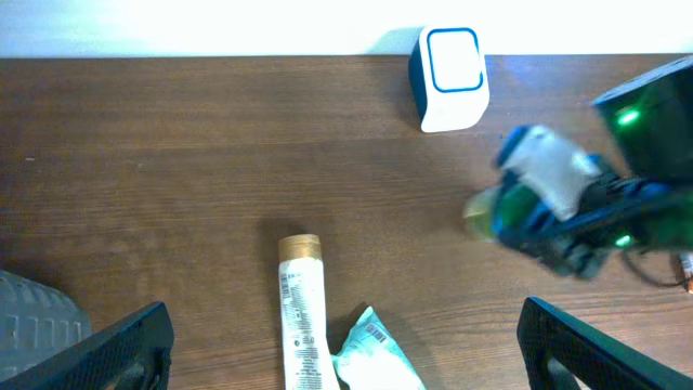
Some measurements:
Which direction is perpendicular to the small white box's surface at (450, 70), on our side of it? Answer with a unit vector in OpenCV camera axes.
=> x=0.13, y=-0.06, z=-0.99
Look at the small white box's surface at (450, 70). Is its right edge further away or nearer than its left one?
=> Further away.
